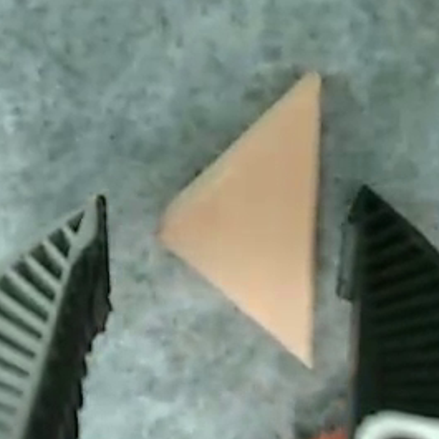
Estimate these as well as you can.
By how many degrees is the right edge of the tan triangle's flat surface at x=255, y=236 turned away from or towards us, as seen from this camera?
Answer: away from us by 8°
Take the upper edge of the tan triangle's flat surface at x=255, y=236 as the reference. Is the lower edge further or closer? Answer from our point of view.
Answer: further
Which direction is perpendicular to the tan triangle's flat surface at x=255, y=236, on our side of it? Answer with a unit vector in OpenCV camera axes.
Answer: x=0.08, y=0.44, z=-0.90
